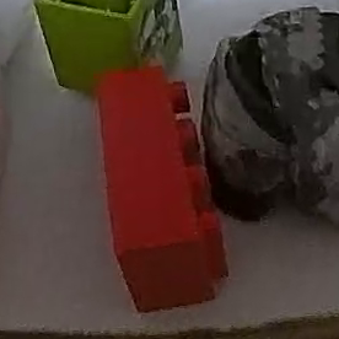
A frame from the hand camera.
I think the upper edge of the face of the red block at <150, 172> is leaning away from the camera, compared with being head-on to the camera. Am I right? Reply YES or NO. YES
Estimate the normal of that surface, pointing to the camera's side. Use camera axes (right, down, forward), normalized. (-0.06, -0.64, -0.76)
